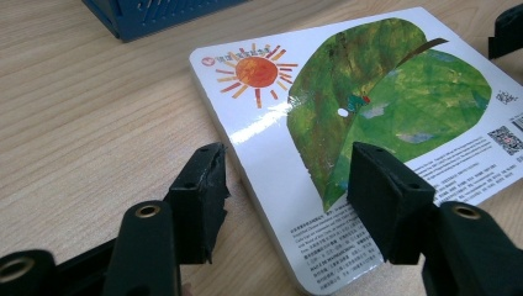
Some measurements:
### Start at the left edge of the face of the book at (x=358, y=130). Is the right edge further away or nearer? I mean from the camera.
Further away.

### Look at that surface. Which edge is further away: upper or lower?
The upper edge.

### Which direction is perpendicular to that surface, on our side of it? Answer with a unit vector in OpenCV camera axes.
(0.10, -0.51, -0.85)

